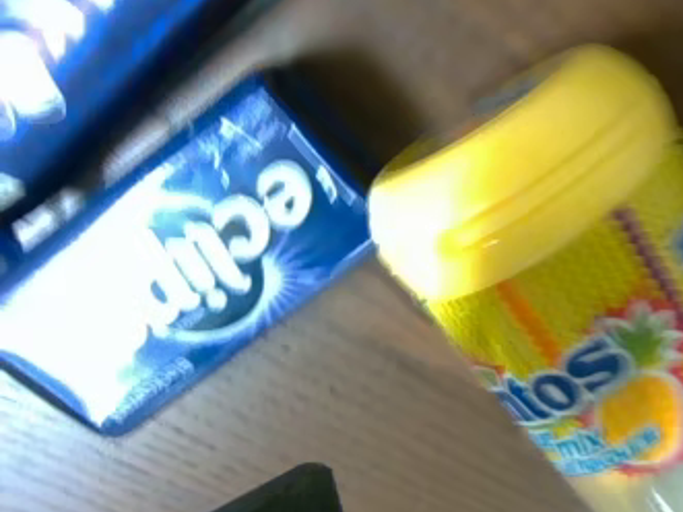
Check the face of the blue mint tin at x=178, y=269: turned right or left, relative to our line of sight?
Left
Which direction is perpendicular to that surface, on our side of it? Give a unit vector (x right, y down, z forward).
[-0.25, 0.36, -0.90]
